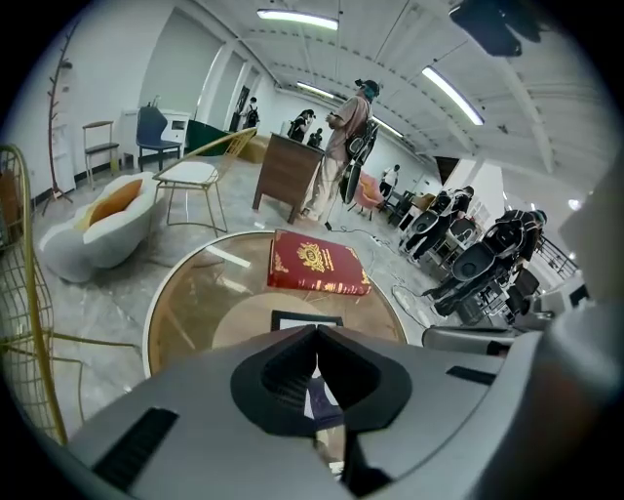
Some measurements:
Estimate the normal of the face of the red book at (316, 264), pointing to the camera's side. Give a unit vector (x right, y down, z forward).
(0.39, -0.71, -0.59)
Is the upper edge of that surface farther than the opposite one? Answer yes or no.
Yes
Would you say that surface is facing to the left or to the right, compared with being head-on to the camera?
To the right
